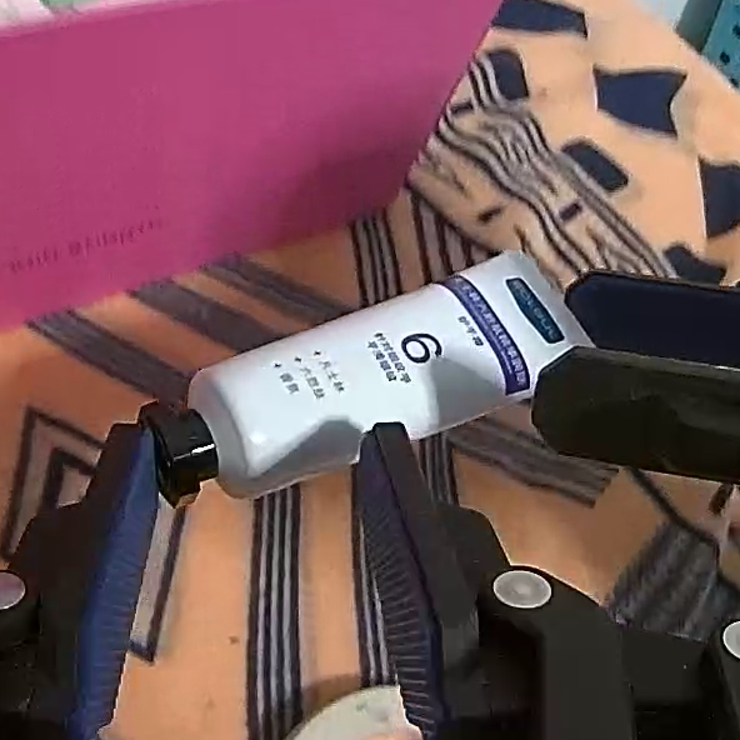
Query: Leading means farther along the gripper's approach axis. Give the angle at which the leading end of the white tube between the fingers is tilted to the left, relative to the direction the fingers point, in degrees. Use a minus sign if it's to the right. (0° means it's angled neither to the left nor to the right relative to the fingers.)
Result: -58
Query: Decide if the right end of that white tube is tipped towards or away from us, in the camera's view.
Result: away from us
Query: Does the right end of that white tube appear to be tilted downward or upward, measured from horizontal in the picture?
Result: upward
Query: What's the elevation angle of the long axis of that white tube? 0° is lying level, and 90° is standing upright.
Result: 3°
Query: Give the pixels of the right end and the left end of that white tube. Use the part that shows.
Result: [570, 292] and [204, 447]
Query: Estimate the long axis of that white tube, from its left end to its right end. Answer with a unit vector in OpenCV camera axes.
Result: x=0.77, y=-0.31, z=0.56
